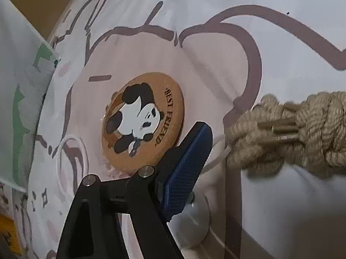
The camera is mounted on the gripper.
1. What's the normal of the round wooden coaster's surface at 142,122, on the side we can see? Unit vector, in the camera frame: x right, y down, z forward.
[-0.56, -0.38, -0.73]
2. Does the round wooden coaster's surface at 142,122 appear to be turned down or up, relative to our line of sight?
Up
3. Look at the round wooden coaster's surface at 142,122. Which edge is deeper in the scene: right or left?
Left
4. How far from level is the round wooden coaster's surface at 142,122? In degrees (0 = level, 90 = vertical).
12 deg
